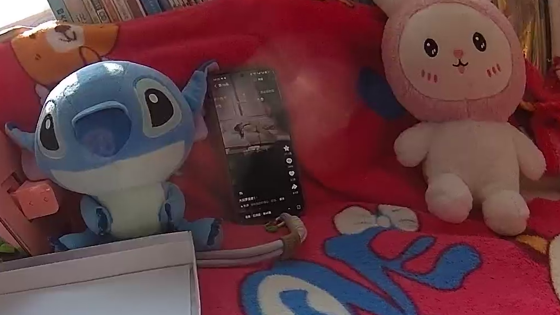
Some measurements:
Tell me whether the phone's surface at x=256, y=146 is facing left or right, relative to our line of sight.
Right.
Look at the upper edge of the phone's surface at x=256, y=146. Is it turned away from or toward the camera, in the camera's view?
Away from the camera.
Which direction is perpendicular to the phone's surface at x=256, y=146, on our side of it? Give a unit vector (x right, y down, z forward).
x=0.24, y=-0.11, z=-0.97
